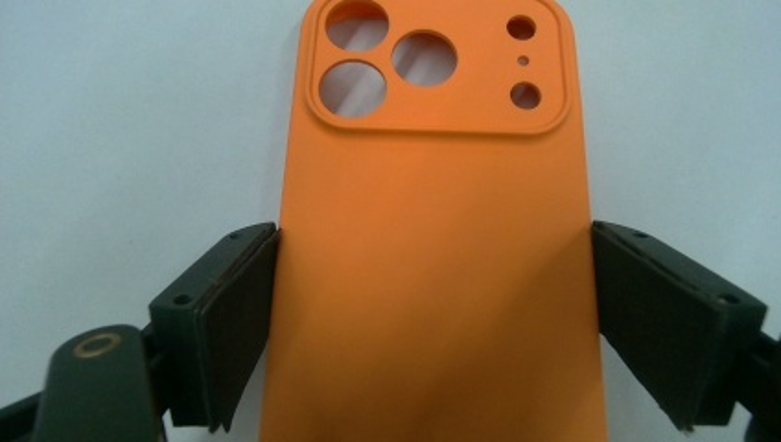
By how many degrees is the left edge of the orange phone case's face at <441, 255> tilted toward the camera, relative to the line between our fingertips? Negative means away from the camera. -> 0
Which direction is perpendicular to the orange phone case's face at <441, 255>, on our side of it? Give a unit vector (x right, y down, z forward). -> [0.00, -0.19, -0.98]
